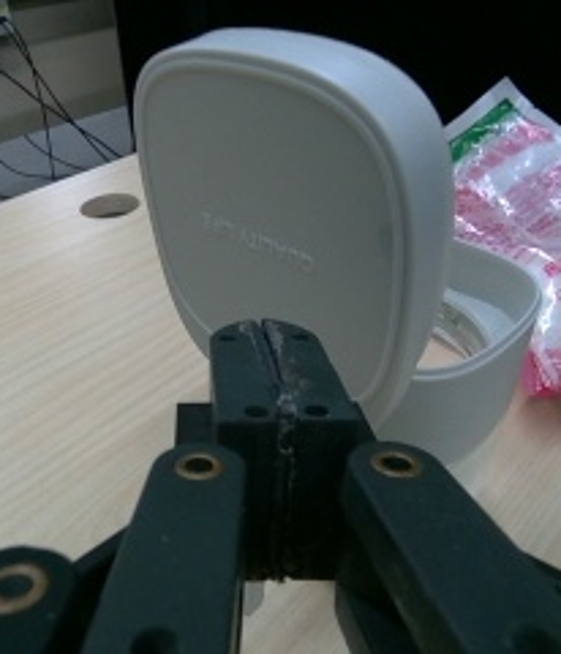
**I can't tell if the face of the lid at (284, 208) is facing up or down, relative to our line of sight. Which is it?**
down

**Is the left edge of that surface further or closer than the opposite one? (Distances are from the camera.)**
further

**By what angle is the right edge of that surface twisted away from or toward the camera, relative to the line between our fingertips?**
toward by 46 degrees

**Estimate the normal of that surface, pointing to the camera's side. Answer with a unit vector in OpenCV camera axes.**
x=-0.66, y=0.50, z=-0.56

